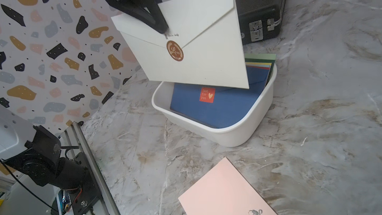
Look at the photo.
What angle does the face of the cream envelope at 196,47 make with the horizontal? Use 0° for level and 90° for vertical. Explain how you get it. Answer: Normal (right, down, forward): x=-0.53, y=0.69, z=-0.49
Up: x=-0.44, y=-0.68, z=-0.59
Result: 87 deg
